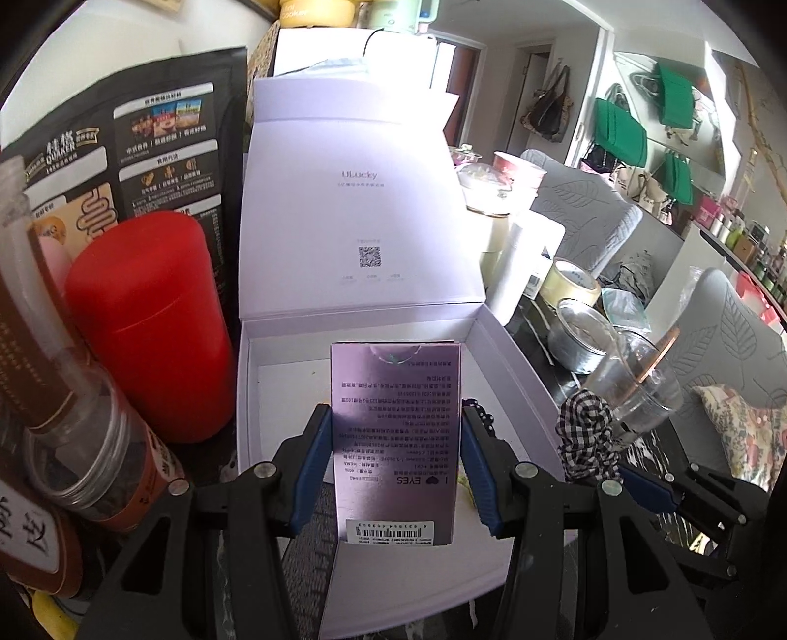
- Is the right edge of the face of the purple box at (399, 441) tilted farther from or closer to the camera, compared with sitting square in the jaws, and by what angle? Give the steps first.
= Normal (right, down, forward): (-0.05, -0.11, -0.99)
Line between the fingertips: (1.00, 0.01, 0.02)
Result: Closer by 4°.
